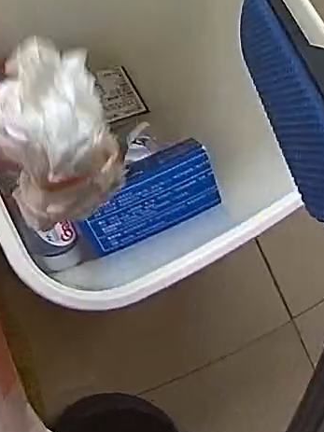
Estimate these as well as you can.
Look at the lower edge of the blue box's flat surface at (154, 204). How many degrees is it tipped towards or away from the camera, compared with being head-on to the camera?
Away by 28°.
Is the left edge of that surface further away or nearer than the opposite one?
Nearer.
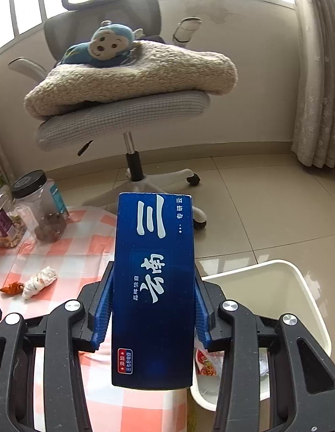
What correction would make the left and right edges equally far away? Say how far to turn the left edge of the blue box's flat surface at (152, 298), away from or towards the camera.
Turn it away from the camera by 1°.
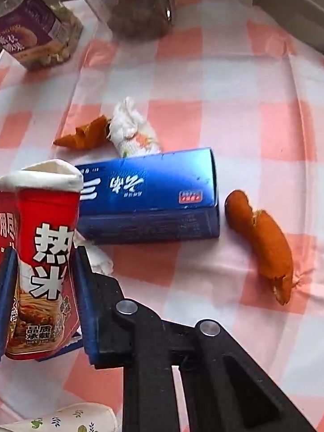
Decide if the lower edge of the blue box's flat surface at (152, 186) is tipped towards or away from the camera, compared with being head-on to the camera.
Towards.
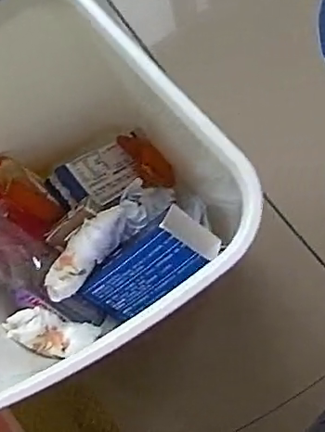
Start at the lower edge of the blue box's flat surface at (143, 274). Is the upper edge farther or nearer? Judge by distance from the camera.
Nearer.
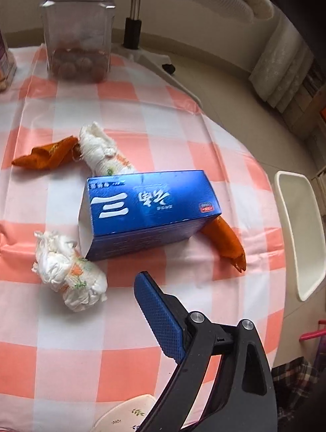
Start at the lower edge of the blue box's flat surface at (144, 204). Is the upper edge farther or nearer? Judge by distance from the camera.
Farther.
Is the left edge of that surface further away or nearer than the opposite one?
Nearer.
